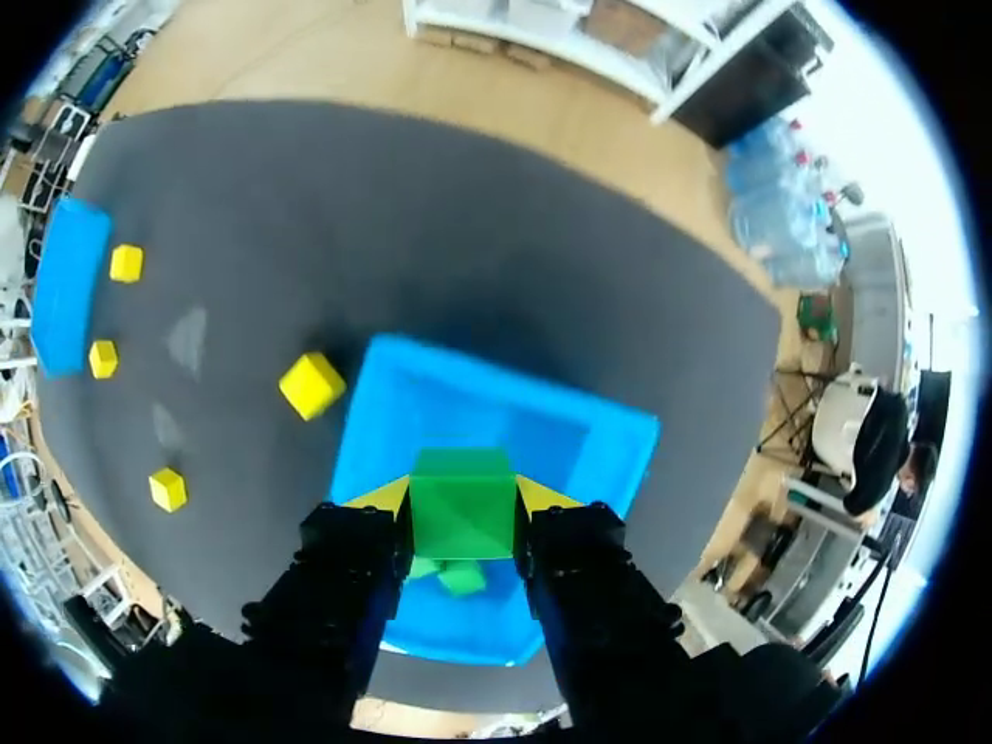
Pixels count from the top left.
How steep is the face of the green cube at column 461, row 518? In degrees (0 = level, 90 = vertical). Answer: 4 degrees
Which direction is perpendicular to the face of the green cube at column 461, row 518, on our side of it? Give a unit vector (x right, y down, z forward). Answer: x=0.08, y=0.04, z=-1.00
